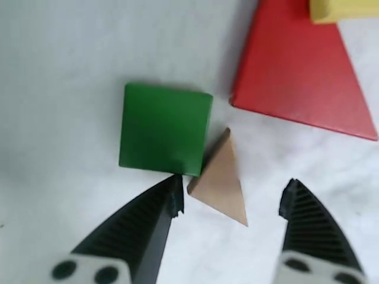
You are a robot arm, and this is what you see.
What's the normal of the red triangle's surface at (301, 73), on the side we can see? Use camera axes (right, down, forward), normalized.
[0.05, 0.32, -0.95]
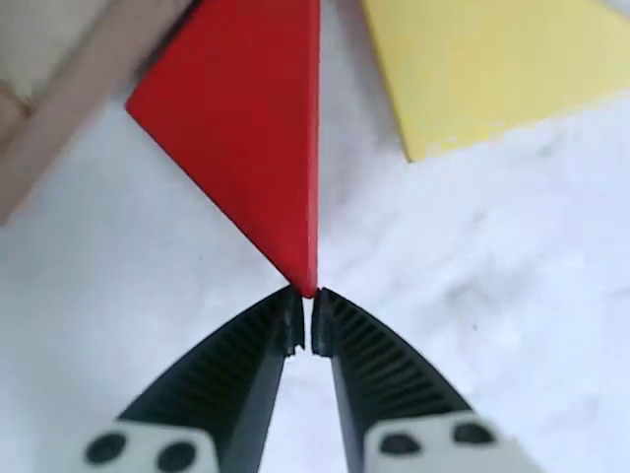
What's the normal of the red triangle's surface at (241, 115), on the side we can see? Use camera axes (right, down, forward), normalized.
[-0.34, 0.32, -0.89]
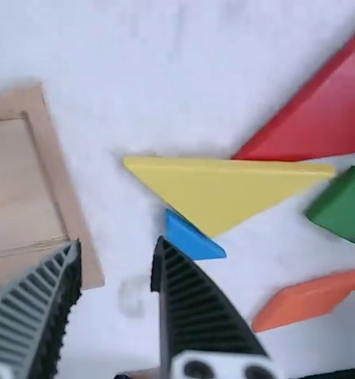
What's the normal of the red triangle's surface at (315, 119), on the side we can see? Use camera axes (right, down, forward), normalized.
[0.21, 0.57, -0.79]
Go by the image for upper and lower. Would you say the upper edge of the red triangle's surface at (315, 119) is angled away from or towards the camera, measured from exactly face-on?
towards
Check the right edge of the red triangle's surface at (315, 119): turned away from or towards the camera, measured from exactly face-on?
away
